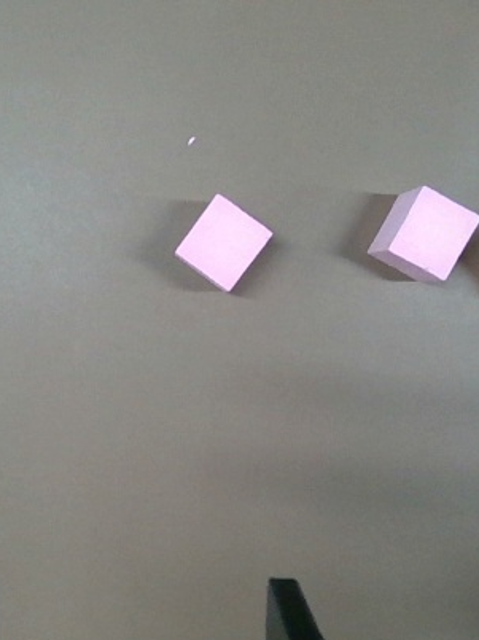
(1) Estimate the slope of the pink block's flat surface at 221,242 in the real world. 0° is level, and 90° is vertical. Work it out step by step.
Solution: Normal (right, down, forward): x=0.11, y=0.05, z=-0.99
Up: x=0.12, y=0.04, z=-0.99
Result: 1°
